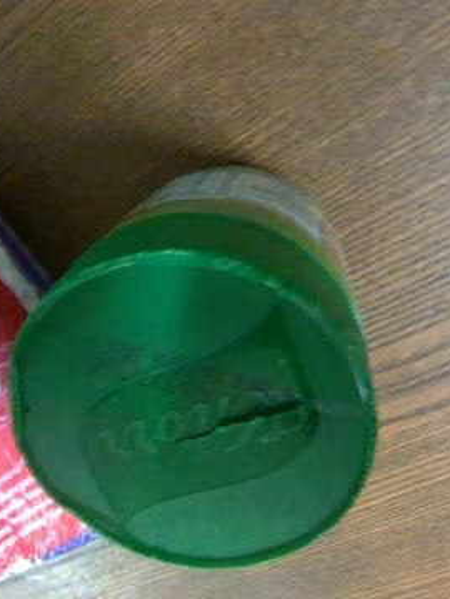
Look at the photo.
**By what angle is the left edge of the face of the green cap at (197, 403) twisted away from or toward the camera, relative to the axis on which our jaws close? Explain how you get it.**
Normal (right, down, forward): x=-0.12, y=0.37, z=-0.92
Line between the fingertips: x=1.00, y=0.01, z=0.07
Result: Away by 11°

